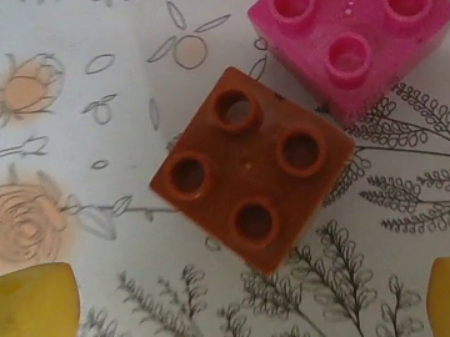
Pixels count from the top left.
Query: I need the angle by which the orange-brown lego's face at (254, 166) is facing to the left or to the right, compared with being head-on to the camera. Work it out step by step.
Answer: Normal (right, down, forward): (-0.25, -0.09, -0.96)
Result: to the left by 11°
